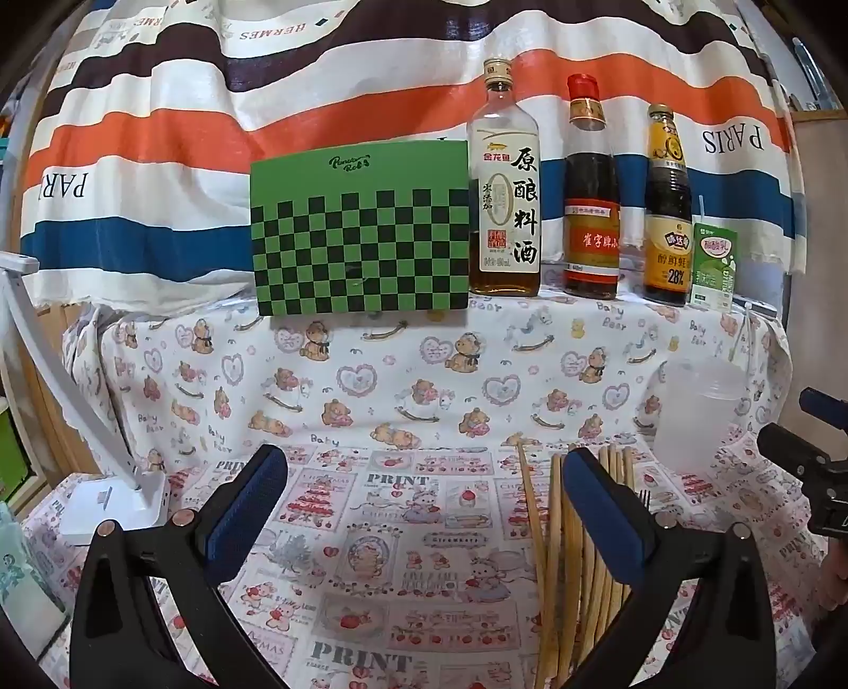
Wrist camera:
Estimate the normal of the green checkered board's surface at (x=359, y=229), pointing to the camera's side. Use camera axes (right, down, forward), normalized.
x=0.01, y=0.34, z=-0.94

